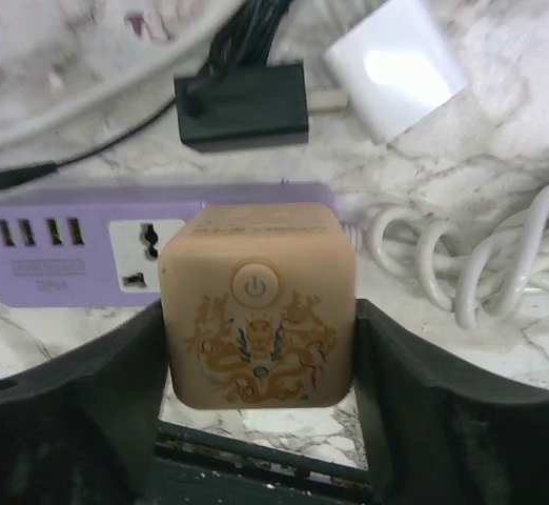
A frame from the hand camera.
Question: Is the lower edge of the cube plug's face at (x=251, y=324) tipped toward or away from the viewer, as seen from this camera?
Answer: away

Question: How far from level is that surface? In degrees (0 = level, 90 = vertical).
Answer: 6 deg

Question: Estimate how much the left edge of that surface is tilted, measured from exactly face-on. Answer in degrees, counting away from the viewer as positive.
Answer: 5

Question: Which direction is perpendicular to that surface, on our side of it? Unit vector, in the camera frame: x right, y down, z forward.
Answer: [-0.03, 0.26, -0.96]

